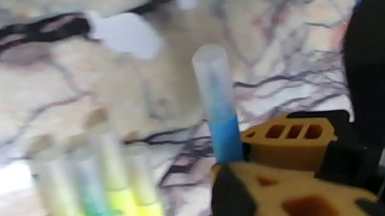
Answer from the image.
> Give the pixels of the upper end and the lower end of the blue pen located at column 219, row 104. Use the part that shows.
column 207, row 44 and column 229, row 163
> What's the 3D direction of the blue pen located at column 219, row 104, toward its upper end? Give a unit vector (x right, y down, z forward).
(-0.20, -0.80, -0.56)
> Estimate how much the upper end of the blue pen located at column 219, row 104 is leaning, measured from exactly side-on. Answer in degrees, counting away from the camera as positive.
-35
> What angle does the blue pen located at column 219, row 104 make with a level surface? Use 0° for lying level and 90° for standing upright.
2 degrees
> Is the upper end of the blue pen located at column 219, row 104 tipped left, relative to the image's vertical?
yes
